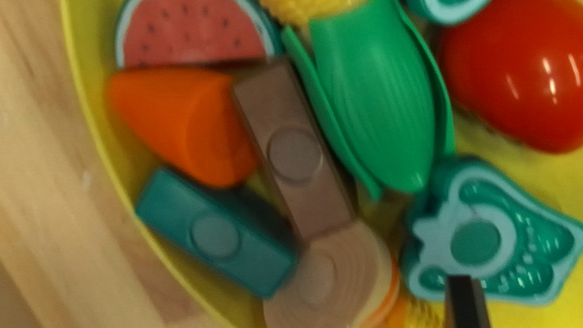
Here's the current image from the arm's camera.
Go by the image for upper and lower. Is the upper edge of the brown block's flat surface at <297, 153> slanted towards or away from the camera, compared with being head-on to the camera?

towards

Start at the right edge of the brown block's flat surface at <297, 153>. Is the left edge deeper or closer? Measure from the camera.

deeper

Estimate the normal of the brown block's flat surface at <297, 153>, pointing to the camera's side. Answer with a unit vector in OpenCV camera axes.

x=-0.24, y=0.21, z=-0.95

